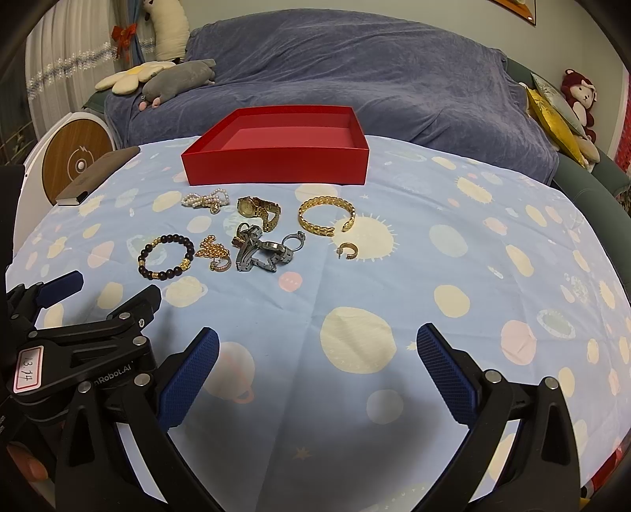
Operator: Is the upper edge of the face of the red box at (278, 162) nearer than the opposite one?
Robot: Yes
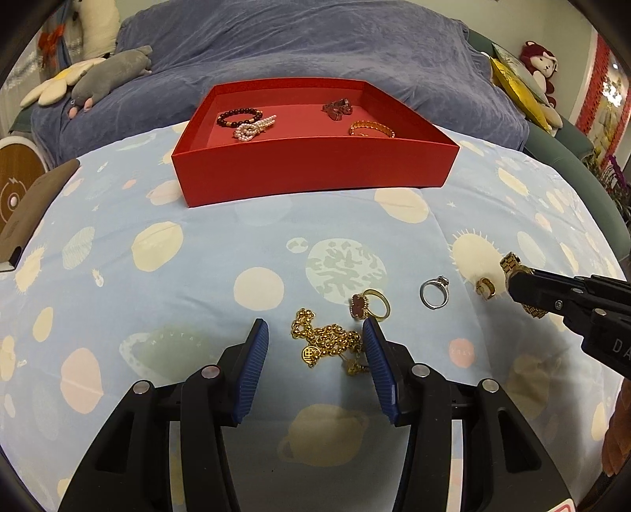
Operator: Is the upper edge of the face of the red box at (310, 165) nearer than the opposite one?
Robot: Yes
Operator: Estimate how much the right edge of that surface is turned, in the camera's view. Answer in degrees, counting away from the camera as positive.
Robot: 14
